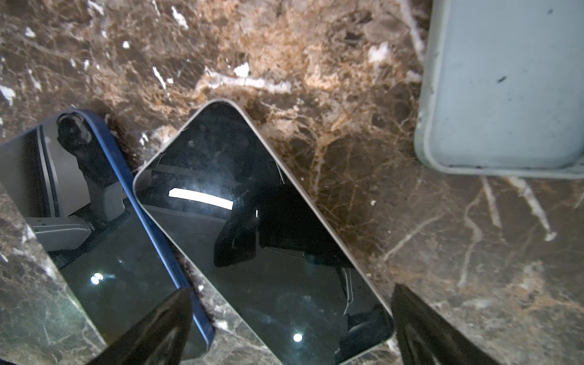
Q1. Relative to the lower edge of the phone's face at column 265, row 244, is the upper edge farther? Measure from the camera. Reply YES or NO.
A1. NO

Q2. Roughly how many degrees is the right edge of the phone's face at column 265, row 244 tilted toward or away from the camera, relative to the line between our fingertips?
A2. 6° toward

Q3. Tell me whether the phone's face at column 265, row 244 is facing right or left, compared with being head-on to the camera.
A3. left

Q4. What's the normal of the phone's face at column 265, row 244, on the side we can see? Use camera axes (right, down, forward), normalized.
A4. x=-0.09, y=0.27, z=-0.96

